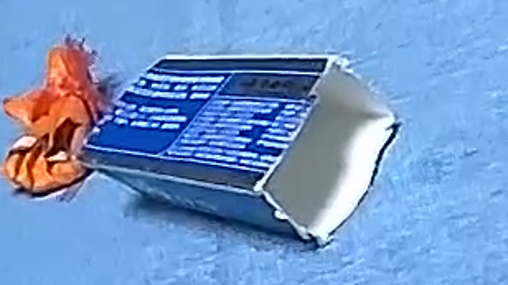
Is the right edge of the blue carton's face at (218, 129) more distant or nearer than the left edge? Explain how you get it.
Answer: Normal (right, down, forward): x=-0.47, y=-0.70, z=-0.53
Result: nearer
